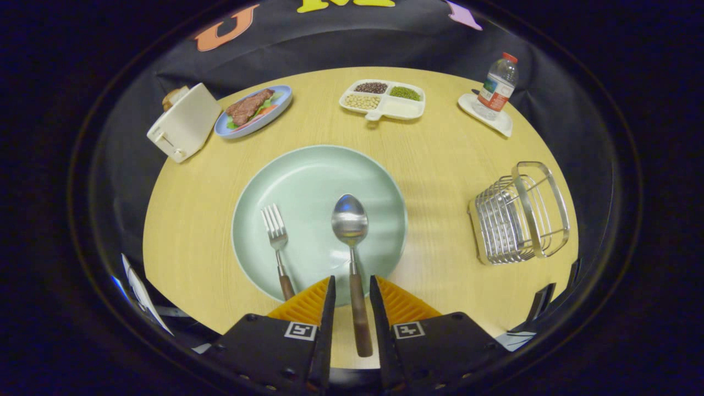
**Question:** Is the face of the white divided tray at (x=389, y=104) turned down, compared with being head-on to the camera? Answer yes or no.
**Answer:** No

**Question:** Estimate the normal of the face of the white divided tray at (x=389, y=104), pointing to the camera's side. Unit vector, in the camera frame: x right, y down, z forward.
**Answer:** (-0.08, -0.38, -0.92)

